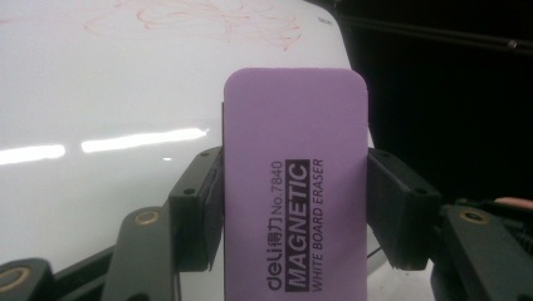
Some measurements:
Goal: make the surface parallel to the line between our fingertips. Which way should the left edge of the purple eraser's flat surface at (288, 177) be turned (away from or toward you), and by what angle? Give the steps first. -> Normal (right, down, forward): [-0.04, -0.15, -0.99]
Line between the fingertips: [1.00, 0.00, 0.00]
Result: Turn it 2° toward me
